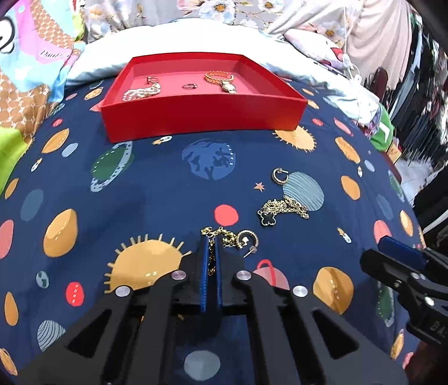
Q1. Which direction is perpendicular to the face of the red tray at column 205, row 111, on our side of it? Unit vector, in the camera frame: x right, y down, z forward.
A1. [0.26, 0.83, -0.50]

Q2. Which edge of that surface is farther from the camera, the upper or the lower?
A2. lower

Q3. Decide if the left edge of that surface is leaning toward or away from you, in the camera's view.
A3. toward

